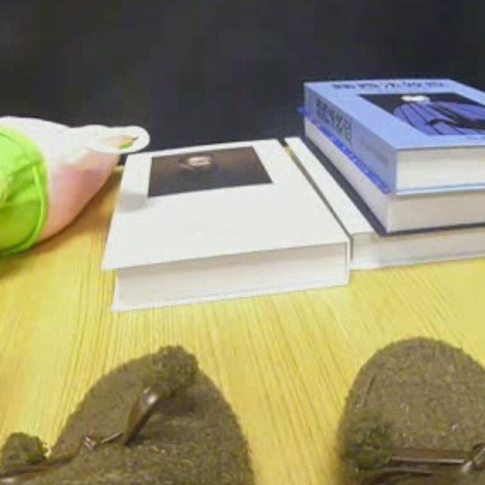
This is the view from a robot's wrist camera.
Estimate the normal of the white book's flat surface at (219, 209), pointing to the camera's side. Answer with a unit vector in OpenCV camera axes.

x=-0.08, y=-0.88, z=-0.48

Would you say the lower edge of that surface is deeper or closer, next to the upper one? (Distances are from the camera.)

closer

